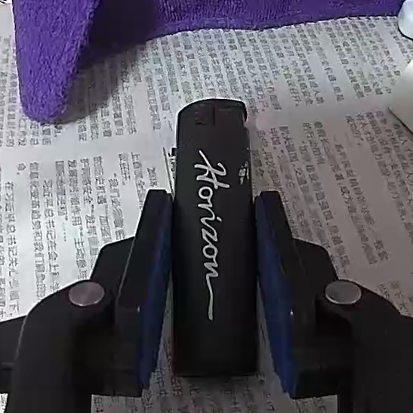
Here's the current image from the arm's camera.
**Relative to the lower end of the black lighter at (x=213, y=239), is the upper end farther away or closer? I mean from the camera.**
Farther away.

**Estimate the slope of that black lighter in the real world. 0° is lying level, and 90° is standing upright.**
7°.

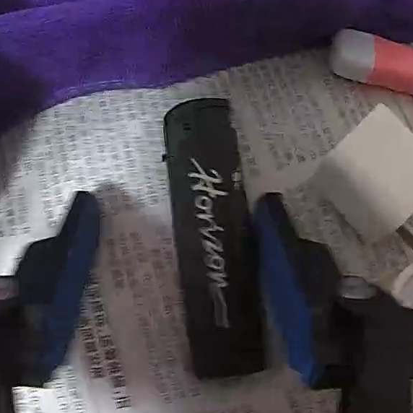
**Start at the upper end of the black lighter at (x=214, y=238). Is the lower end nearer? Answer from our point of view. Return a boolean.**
True

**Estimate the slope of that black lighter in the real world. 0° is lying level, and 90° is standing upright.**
1°.

